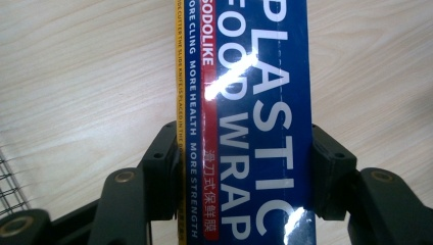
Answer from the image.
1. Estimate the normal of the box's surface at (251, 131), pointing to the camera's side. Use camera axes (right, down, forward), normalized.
x=0.11, y=-0.08, z=-0.99
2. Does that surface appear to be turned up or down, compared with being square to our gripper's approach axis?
Up
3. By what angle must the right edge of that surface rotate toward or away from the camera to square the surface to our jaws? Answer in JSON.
{"turn": "toward", "degrees": 6}
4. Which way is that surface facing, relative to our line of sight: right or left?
Right
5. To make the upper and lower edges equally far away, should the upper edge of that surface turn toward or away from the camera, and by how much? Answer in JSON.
{"turn": "toward", "degrees": 3}
